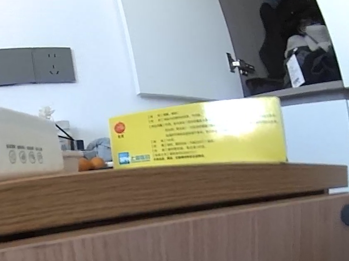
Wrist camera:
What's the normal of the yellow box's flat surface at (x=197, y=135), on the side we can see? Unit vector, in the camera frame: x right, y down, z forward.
x=-0.32, y=-0.09, z=-0.94

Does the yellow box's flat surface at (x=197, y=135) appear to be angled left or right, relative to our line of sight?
left

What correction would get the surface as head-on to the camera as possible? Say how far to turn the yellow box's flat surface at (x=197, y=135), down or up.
turn it down by 5 deg

